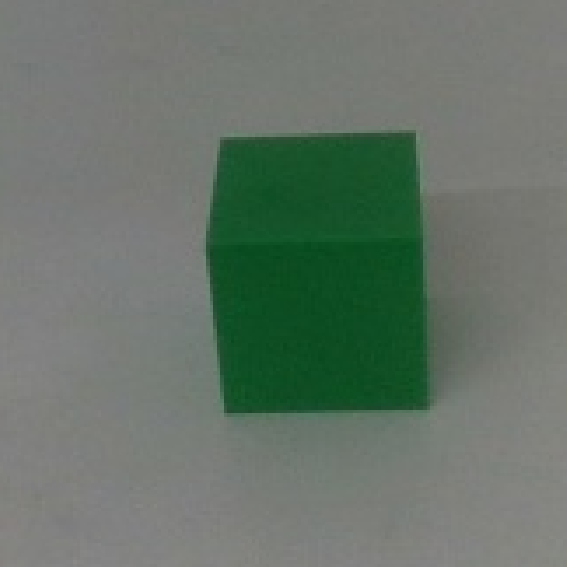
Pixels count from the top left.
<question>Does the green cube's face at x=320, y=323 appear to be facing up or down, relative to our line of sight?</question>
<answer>Down.</answer>
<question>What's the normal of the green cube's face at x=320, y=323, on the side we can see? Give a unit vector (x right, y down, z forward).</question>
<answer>(-0.01, 0.60, -0.80)</answer>
